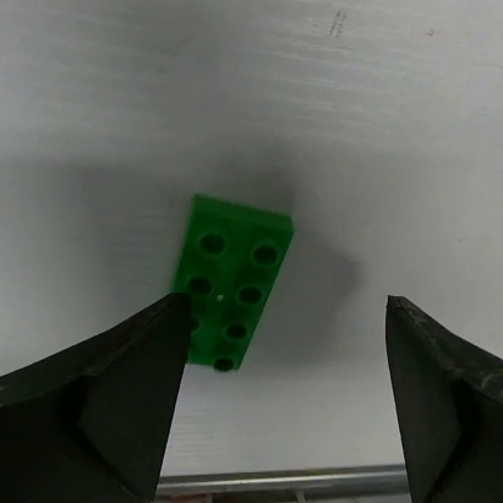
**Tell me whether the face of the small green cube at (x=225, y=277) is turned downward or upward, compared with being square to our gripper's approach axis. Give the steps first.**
Normal (right, down, forward): (0.05, 0.53, -0.84)
Fingers: (0.07, -0.77, 0.63)
Result: Up.

